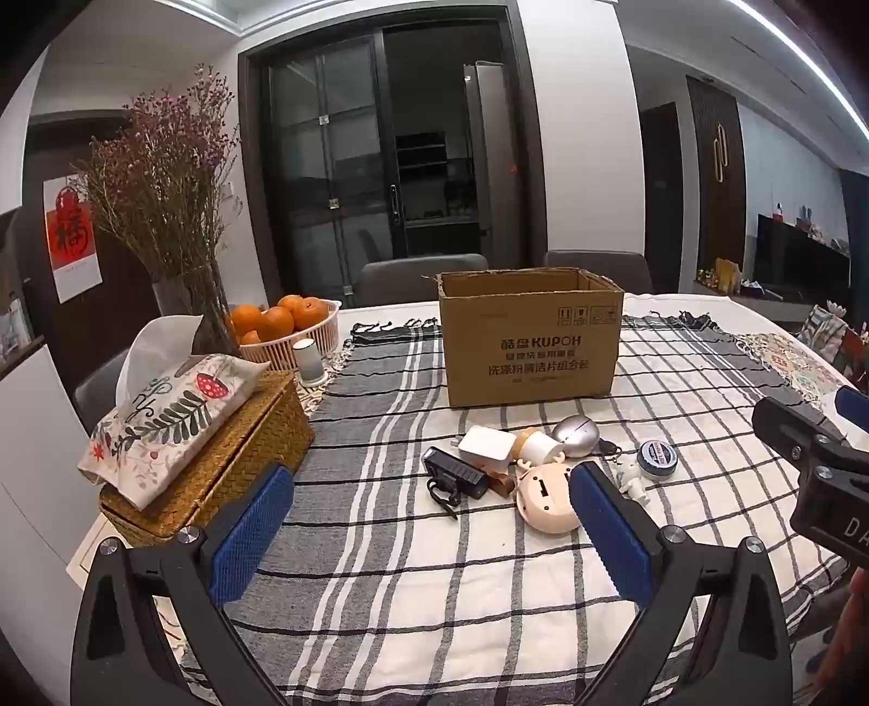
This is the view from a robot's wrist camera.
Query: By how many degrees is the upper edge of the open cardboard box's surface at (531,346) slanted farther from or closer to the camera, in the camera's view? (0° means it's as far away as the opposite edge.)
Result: 26 degrees closer
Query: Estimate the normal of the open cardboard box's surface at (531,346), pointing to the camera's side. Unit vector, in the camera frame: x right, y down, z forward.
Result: (-0.01, 0.45, -0.89)
